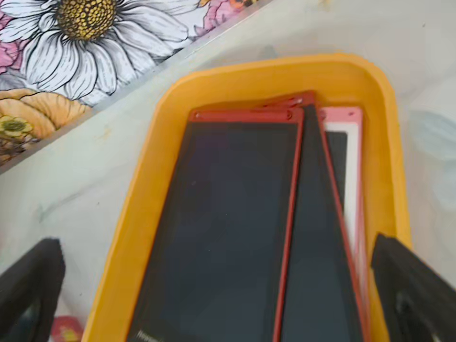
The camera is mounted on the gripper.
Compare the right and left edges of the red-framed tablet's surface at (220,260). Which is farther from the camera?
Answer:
left
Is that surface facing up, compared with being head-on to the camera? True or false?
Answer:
true
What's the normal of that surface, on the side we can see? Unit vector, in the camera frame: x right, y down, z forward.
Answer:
(-0.47, -0.37, -0.80)
